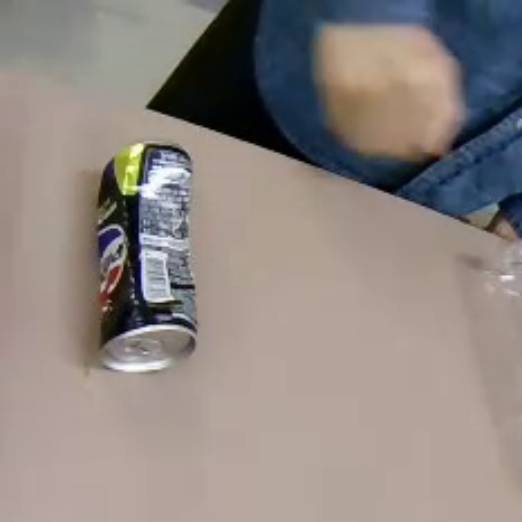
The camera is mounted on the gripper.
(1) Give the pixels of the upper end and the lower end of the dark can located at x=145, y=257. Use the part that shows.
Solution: x=144, y=143 and x=154, y=370
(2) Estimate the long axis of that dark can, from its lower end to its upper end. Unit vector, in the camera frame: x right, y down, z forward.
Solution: (-0.13, -0.90, 0.41)
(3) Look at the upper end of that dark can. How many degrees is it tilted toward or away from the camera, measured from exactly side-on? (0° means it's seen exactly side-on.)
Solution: Away by 26 deg
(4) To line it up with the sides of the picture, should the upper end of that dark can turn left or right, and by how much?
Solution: Turn it right by 3 deg
